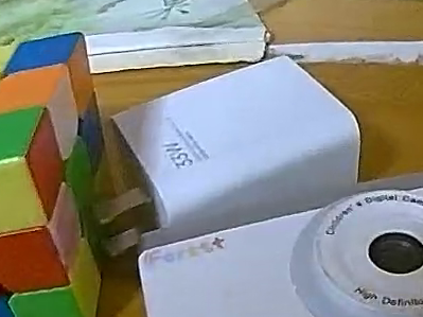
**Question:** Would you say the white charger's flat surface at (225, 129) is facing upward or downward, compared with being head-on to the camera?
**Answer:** Up

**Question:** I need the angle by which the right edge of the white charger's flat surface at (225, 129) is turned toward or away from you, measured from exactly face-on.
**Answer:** Toward by 6°

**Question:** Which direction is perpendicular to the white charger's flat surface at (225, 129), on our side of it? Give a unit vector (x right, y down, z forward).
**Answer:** (-0.09, -0.76, -0.64)

